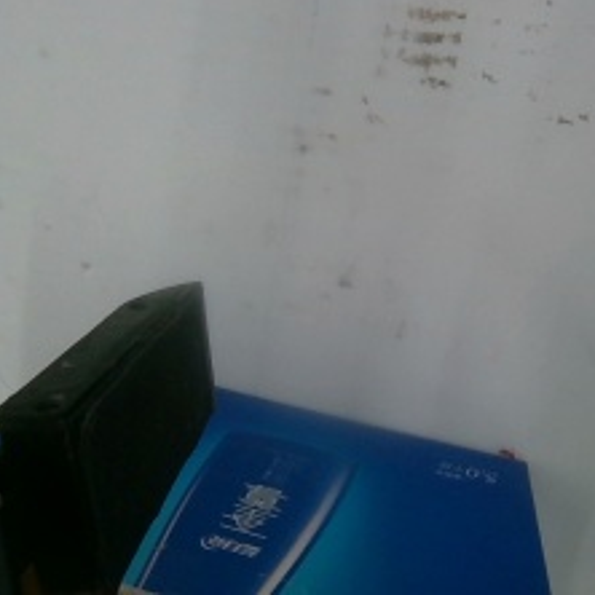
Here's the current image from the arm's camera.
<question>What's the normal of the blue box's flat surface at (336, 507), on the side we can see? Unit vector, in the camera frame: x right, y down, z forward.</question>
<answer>x=0.13, y=-0.94, z=-0.31</answer>
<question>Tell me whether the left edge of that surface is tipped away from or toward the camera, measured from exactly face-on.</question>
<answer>Toward the camera.</answer>
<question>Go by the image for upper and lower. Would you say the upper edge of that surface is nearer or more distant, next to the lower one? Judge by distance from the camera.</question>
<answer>More distant.</answer>
